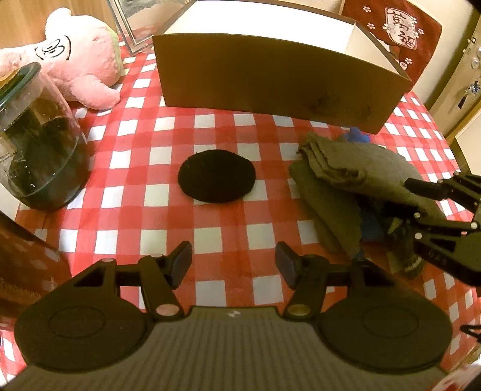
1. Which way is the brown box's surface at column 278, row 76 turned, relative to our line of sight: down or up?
down
